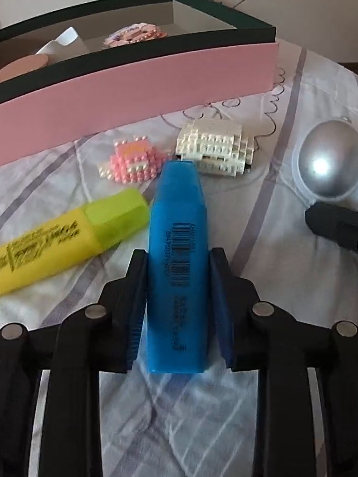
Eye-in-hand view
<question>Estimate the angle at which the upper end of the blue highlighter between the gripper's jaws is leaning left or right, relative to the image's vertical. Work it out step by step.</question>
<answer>Ends: upper (181, 160); lower (178, 374)
Result: 1° right.</answer>
